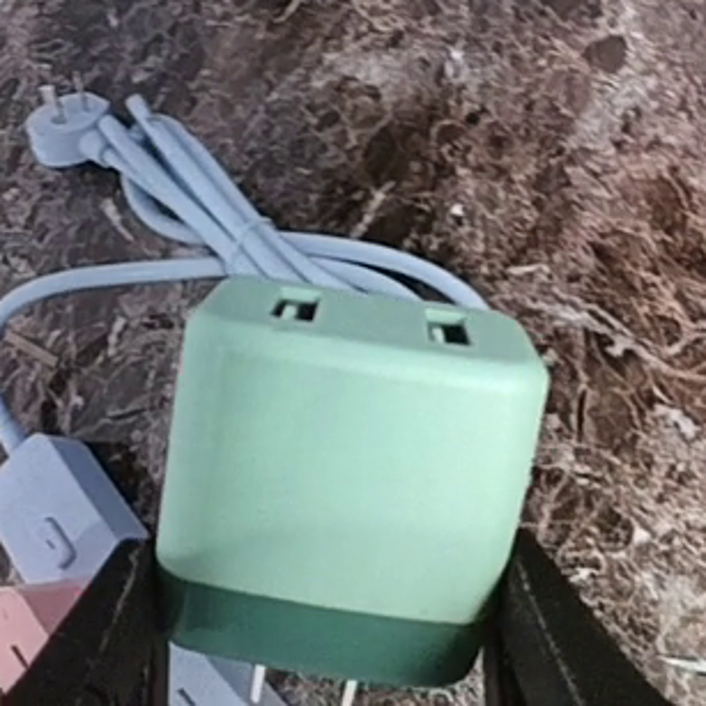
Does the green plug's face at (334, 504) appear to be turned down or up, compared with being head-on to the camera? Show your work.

Normal (right, down, forward): (-0.05, 0.26, -0.96)
Result: Down.

